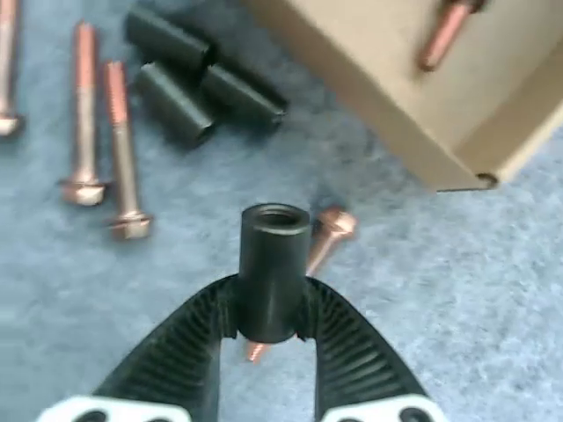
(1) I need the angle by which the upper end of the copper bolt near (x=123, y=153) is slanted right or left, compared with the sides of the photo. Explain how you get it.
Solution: Ends: upper (x=112, y=61); lower (x=133, y=238)
Result: 7 degrees left
